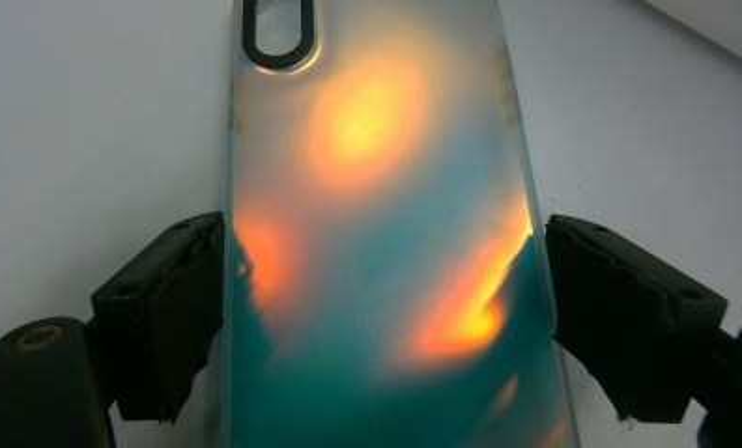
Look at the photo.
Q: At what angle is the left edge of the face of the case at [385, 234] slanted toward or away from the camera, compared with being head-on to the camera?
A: Toward by 5 deg
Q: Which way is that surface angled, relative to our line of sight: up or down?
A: Up
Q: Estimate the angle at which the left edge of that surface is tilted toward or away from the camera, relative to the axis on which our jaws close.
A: 0 deg
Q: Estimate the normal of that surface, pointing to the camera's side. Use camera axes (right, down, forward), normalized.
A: (0.05, -0.36, -0.93)
